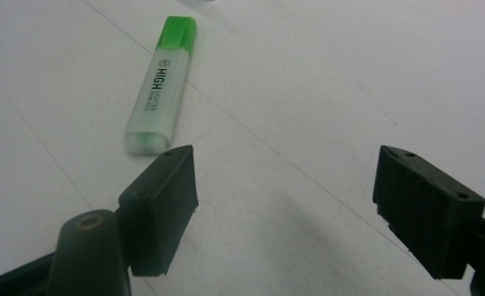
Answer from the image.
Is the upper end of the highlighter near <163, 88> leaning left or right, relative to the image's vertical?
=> right
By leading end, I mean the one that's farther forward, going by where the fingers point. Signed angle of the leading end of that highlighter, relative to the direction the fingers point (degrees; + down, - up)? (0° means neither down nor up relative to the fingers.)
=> -39
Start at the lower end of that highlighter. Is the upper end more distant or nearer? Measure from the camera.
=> more distant
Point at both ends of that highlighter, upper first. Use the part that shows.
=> <186, 15> and <142, 157>
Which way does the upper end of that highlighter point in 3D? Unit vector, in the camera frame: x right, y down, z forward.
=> [0.06, -0.84, 0.54]
